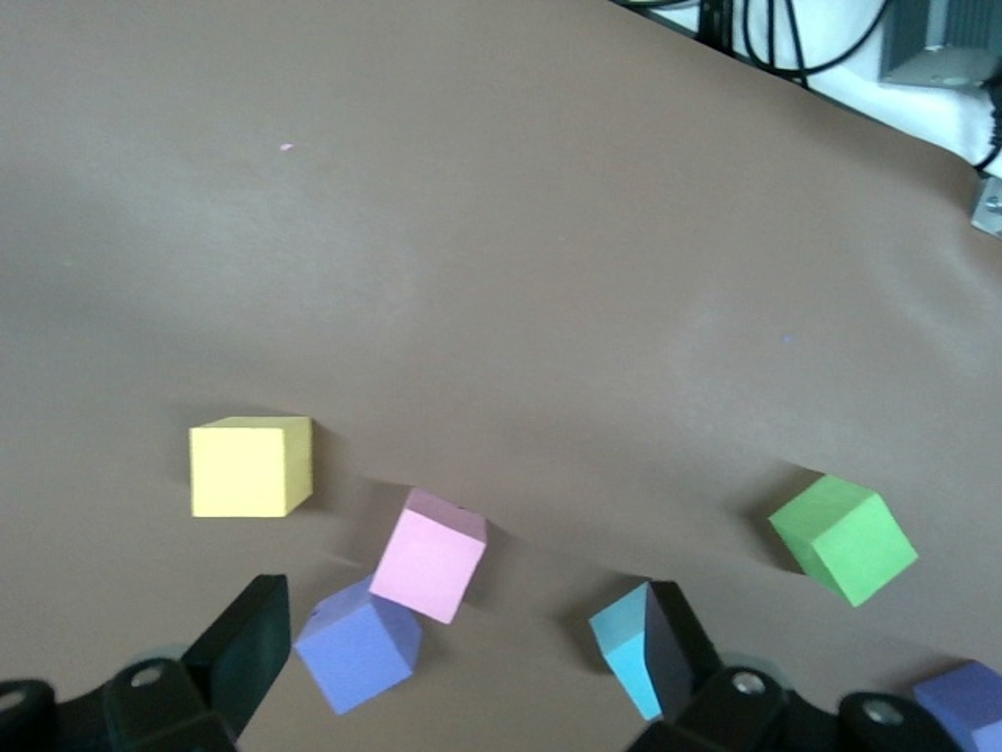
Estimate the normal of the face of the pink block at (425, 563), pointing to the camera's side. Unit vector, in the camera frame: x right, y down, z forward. (0.05, 0.05, -1.00)
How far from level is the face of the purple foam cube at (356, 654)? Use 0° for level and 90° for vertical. 1 degree
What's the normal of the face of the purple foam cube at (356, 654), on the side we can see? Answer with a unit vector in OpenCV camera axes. (0.05, 0.04, -1.00)
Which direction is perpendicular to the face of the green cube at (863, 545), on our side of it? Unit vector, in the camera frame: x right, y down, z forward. (0.05, 0.07, -1.00)
